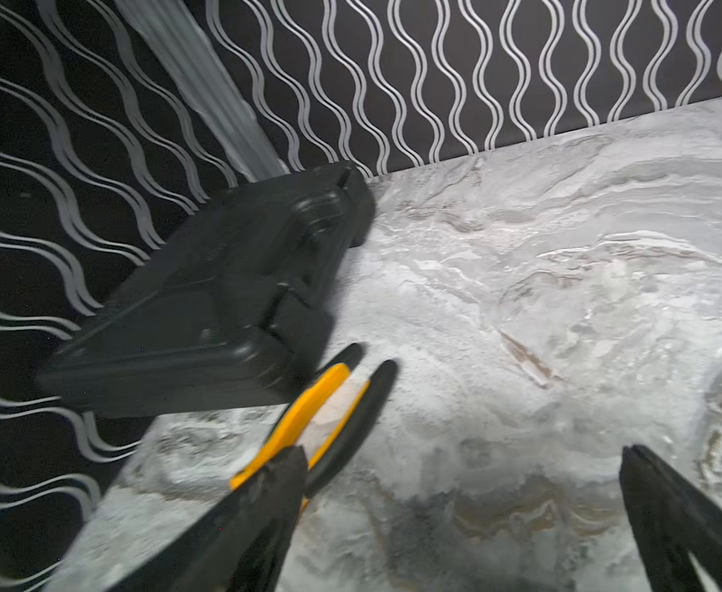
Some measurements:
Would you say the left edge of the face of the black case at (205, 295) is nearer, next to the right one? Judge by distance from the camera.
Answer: Nope.
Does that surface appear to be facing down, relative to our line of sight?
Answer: Nope.
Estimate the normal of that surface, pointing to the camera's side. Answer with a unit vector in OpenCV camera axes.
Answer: x=-0.43, y=-0.66, z=-0.62
